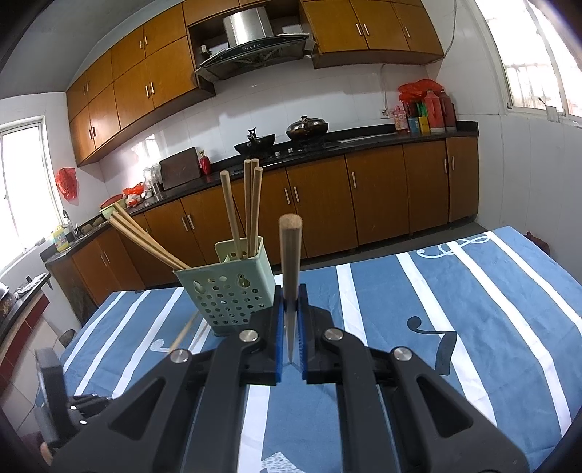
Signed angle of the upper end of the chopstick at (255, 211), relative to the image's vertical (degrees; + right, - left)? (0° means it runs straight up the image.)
3
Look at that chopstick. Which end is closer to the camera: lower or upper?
Upper.
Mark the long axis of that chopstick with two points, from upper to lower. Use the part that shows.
(258, 166) and (252, 257)
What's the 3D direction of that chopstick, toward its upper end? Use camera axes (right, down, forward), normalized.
x=0.15, y=-0.70, z=-0.70
